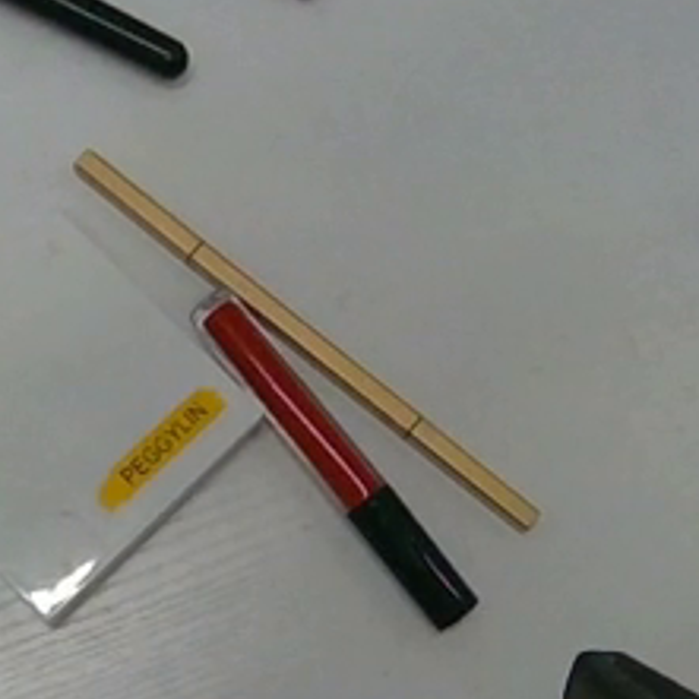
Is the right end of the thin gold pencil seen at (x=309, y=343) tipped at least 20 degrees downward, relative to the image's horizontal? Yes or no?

yes

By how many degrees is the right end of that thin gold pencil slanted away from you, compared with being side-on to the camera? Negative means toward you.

-6

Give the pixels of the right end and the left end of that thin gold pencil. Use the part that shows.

(x=535, y=524) and (x=78, y=158)

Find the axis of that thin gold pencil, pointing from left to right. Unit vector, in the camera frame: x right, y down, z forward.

x=0.78, y=0.62, z=-0.06

